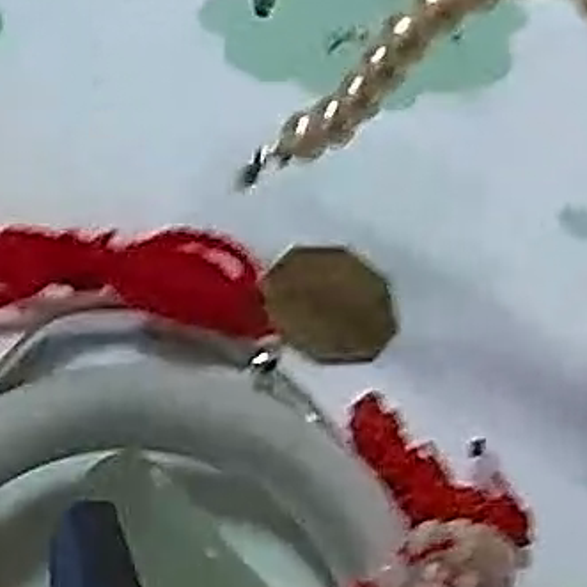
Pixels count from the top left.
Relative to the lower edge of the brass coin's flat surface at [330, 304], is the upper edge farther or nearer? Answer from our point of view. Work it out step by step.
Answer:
Normal (right, down, forward): x=0.20, y=-0.58, z=-0.79
Result: Farther
